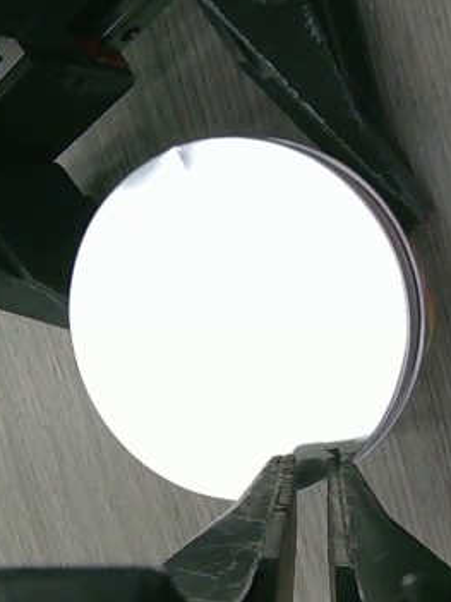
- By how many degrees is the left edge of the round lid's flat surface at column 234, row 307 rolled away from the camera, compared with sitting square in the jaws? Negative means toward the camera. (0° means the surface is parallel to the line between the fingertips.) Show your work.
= Normal (right, down, forward): x=-0.40, y=0.04, z=-0.92
Line between the fingertips: x=0.99, y=0.00, z=-0.14
Result: 15
